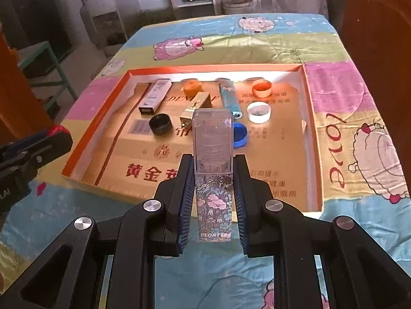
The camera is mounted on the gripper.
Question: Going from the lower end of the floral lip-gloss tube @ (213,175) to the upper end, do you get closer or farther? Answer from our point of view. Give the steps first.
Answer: Ends: upper (214,108); lower (212,241)
Axis, lower to upper (right, down, forward): (0.01, -1.00, -0.10)
Result: closer

